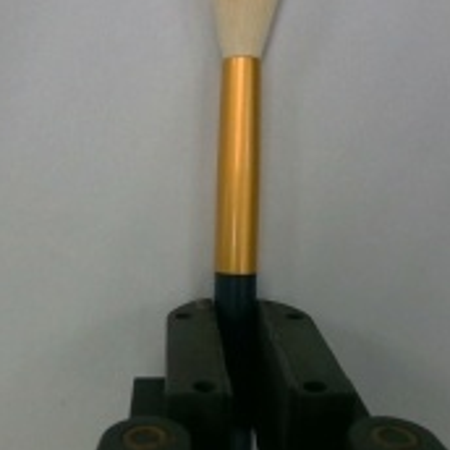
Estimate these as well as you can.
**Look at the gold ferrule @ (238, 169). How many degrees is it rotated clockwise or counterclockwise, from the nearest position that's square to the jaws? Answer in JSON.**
{"direction": "none", "degrees": 0}

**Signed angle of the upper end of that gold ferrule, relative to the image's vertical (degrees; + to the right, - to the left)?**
2

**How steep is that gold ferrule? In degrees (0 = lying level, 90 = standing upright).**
0°

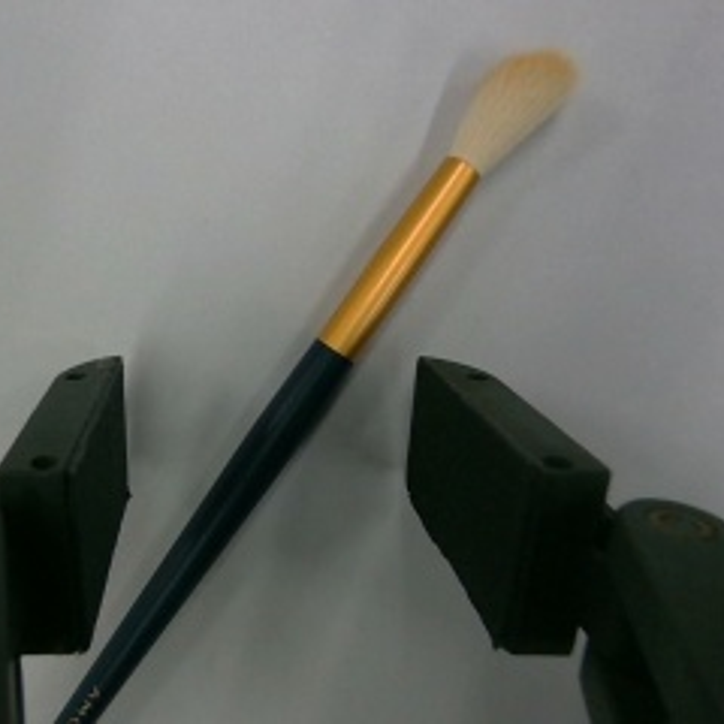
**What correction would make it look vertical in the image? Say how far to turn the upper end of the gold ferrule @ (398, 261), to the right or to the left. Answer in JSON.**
{"turn": "left", "degrees": 36}

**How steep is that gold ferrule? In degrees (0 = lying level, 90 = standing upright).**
2°

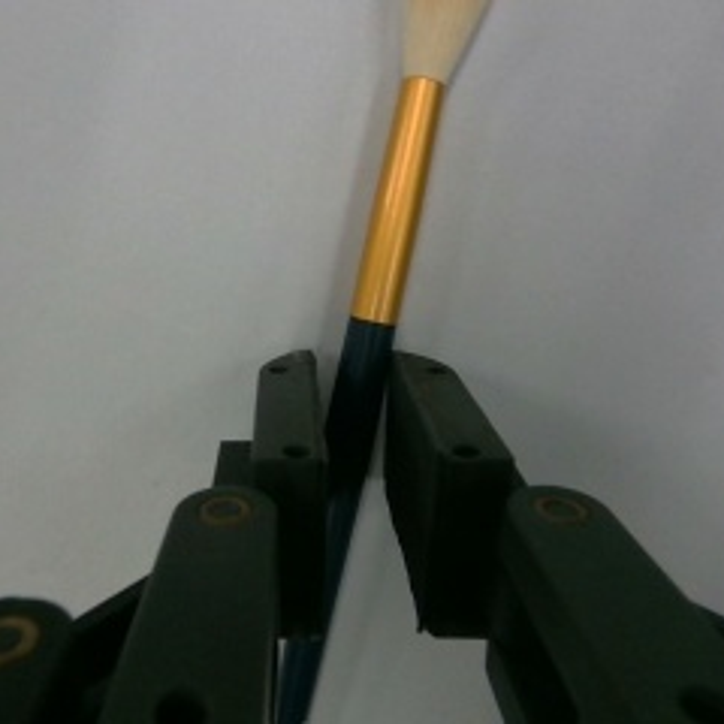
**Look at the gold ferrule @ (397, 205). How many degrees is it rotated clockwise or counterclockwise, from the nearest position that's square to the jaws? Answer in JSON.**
{"direction": "CW", "degrees": 11}

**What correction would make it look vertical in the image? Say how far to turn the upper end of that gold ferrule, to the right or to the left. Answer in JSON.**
{"turn": "left", "degrees": 12}

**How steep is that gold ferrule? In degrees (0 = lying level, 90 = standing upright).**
1°

